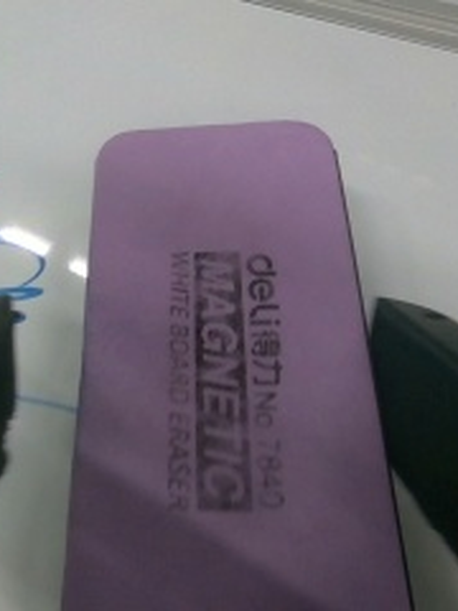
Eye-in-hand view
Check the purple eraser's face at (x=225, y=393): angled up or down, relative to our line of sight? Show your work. Normal (right, down, forward): x=0.06, y=-0.38, z=-0.92
Result: up
